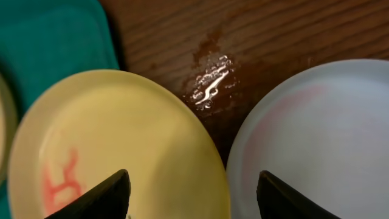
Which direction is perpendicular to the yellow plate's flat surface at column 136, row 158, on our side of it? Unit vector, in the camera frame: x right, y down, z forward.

[-0.11, 0.01, -0.99]

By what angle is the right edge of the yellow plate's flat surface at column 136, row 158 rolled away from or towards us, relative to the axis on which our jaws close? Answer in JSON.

{"direction": "towards", "degrees": 6}

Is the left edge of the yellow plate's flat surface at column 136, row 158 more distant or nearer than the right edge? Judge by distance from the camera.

more distant

